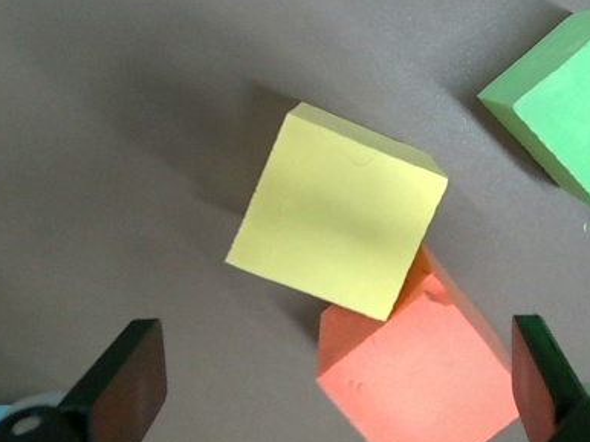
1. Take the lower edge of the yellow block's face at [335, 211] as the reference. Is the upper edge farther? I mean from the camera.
no
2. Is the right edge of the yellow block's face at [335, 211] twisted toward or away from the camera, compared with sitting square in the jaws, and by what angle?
away from the camera by 2°
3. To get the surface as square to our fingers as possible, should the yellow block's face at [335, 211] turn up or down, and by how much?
turn it down by 2°
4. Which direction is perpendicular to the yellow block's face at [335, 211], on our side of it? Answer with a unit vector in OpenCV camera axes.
[-0.09, 0.26, -0.96]
